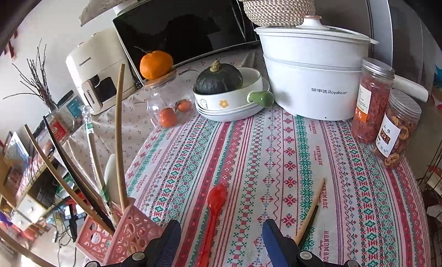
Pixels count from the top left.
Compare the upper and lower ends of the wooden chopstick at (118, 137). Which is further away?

The lower end

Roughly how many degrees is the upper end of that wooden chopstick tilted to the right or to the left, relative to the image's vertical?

To the left by 1°

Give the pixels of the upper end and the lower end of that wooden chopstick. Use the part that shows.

(123, 63) and (126, 211)

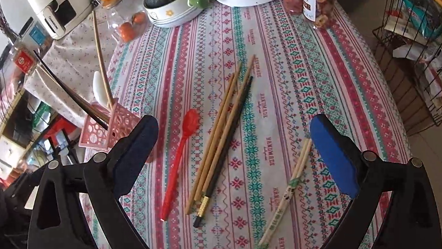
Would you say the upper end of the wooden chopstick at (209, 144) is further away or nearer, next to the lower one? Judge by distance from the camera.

Further away

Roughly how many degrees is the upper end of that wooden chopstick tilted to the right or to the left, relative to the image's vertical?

To the right by 18°

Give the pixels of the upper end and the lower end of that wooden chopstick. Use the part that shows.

(232, 74) and (186, 213)

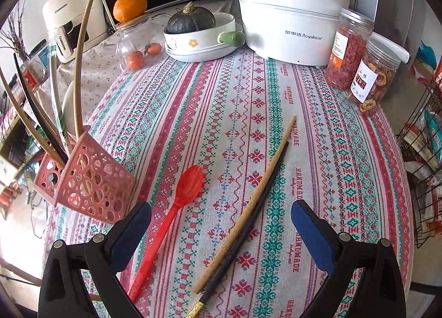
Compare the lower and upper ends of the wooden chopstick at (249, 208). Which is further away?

The upper end

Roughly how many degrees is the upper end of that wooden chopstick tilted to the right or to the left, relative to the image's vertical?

To the right by 30°

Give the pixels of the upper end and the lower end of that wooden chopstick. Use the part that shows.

(294, 116) and (193, 292)

